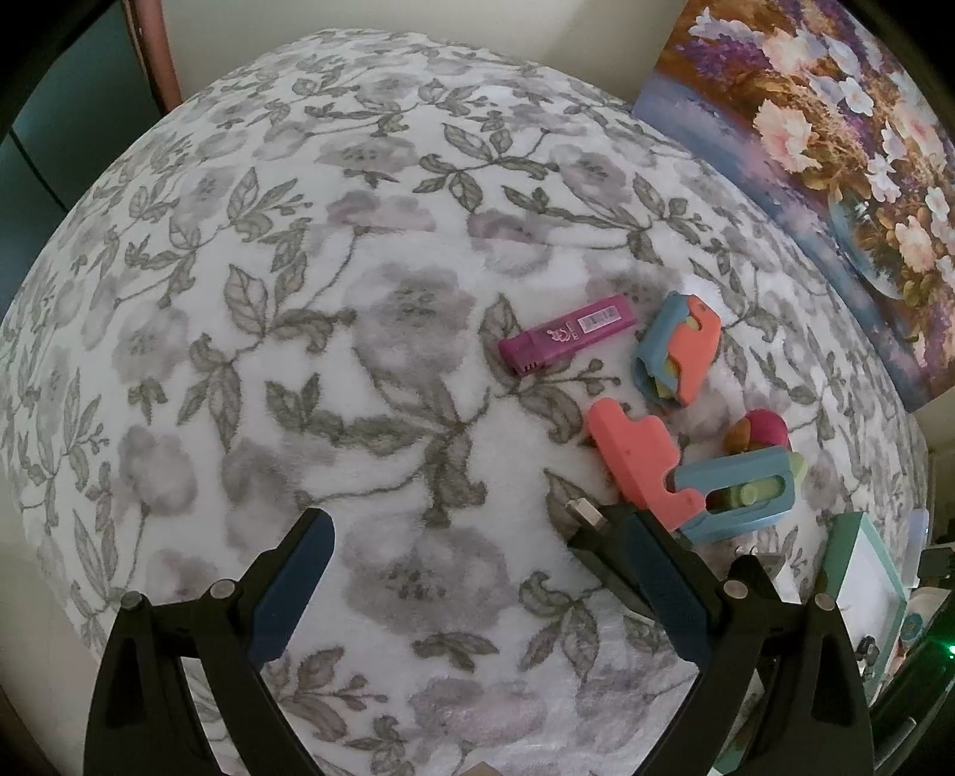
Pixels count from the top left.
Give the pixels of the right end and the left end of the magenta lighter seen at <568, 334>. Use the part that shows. <630, 305> and <505, 364>
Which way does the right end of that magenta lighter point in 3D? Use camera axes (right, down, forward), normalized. [0.86, -0.43, 0.26]
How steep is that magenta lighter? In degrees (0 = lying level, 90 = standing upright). 1 degree
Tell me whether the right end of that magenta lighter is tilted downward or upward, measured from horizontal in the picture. up
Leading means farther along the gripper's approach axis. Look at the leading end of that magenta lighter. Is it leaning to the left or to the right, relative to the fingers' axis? right
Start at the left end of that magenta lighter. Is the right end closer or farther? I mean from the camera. farther
